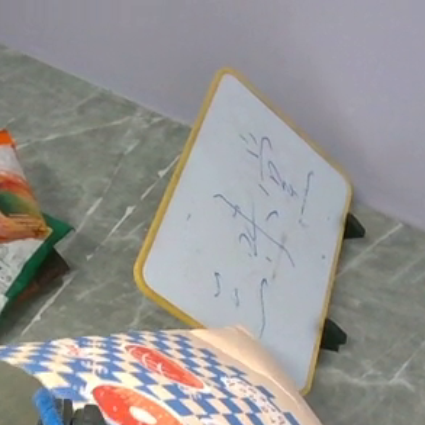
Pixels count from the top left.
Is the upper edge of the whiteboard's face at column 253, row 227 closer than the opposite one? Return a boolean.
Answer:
False
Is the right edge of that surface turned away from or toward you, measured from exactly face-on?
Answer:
Away
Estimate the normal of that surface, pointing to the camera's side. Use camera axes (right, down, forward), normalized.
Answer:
(0.64, -0.40, -0.65)
